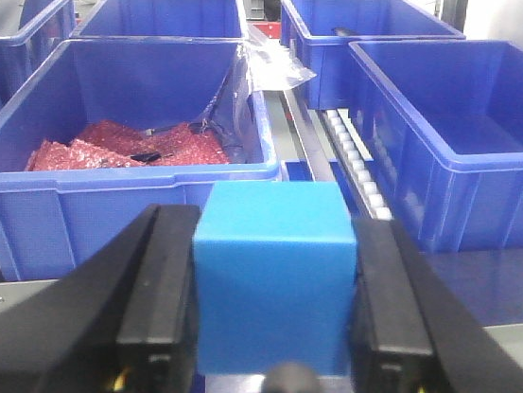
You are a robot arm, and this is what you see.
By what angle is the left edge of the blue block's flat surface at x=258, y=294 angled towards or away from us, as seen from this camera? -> 4° away from us.
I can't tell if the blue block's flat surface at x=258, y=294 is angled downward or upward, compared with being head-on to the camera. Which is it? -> Downward.
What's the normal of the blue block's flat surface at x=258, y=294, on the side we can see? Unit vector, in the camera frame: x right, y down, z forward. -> [-0.04, 0.54, -0.84]
